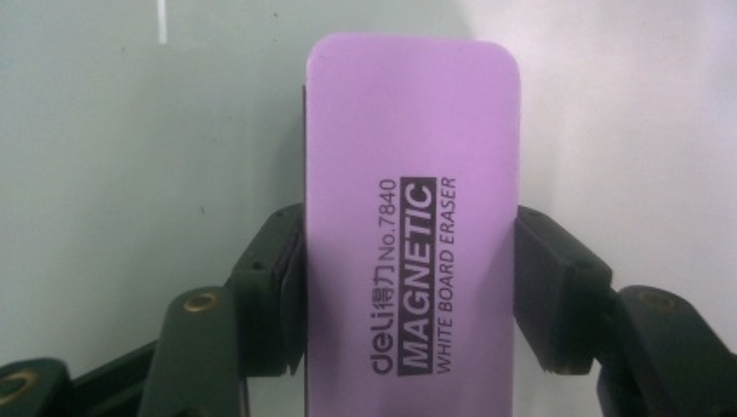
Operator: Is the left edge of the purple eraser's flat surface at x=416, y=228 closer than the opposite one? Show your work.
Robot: Normal (right, down, forward): (0.12, 0.00, -0.99)
Result: yes
